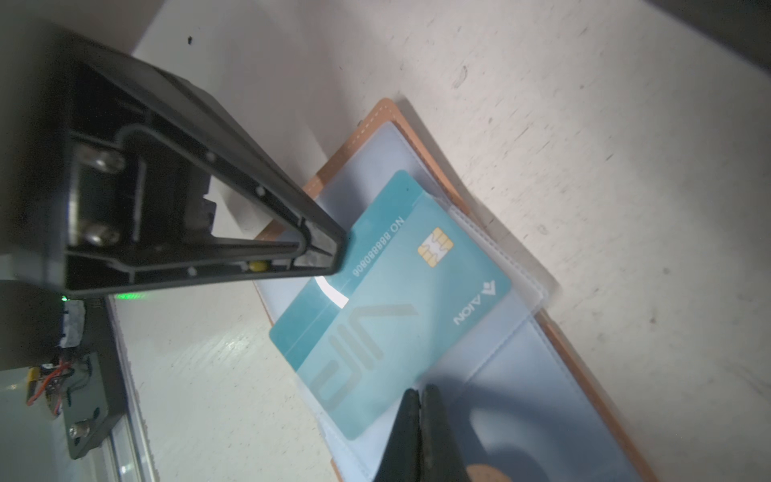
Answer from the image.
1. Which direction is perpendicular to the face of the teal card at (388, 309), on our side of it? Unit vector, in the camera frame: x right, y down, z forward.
[-0.40, -0.08, -0.91]
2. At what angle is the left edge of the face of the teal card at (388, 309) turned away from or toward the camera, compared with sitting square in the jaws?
21 deg away
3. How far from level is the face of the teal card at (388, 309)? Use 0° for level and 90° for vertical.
3 deg
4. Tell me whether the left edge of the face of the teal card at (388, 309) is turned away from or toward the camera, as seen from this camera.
away
